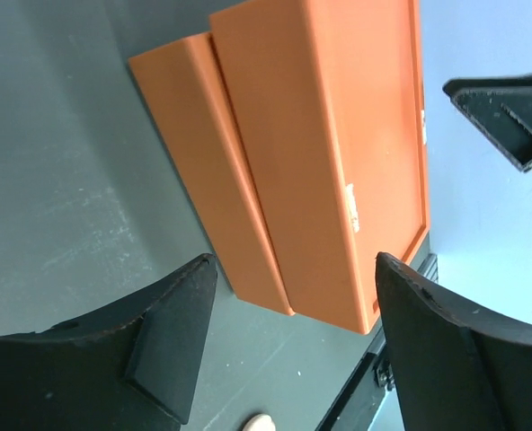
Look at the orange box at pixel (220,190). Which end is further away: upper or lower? lower
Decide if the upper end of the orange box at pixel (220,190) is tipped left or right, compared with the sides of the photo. left
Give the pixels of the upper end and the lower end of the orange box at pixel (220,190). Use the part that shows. (164,43) and (271,322)
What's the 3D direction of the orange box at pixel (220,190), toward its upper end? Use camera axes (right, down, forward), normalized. x=-0.27, y=-0.83, z=-0.48
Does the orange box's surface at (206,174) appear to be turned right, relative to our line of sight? no
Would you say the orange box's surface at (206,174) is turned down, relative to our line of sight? yes
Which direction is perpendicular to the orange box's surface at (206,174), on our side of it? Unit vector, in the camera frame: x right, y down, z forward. x=-0.58, y=0.54, z=-0.61
